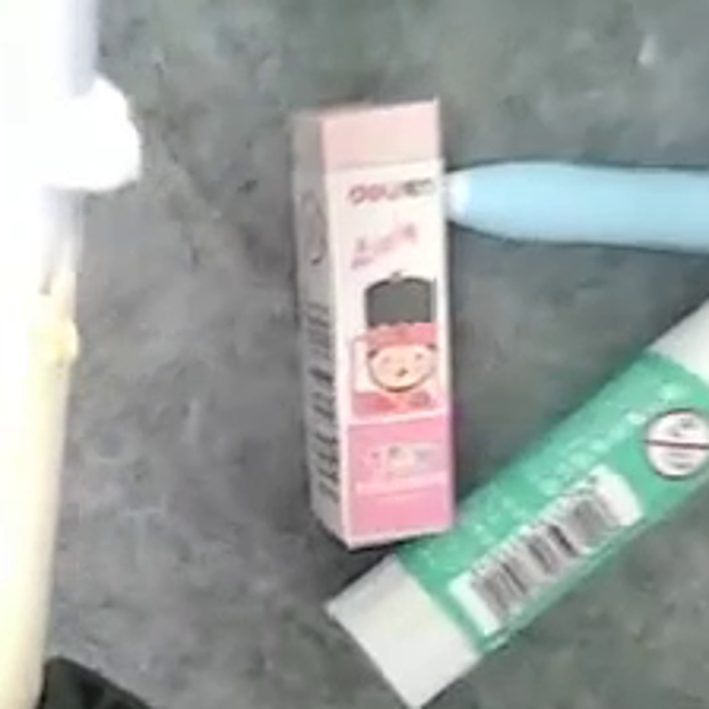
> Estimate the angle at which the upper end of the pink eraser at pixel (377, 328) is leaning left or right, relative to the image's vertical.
2° left.
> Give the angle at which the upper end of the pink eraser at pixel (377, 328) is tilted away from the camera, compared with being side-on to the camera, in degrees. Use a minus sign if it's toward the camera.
-7
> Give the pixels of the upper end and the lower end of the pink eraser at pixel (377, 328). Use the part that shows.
(371, 105) and (384, 545)
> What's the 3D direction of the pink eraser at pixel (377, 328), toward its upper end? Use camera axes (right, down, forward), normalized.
(-0.04, -0.99, -0.14)
